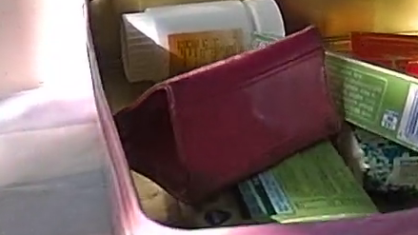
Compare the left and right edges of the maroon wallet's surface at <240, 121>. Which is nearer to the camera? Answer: The left edge.
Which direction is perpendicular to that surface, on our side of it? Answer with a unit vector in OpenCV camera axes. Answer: [0.65, 0.07, -0.76]
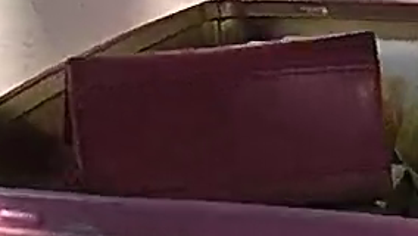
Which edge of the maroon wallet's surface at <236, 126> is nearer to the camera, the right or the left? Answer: The left edge.
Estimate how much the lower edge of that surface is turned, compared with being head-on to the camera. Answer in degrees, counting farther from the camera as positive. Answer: -1
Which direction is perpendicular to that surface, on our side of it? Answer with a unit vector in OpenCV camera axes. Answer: [0.21, -0.03, -0.98]
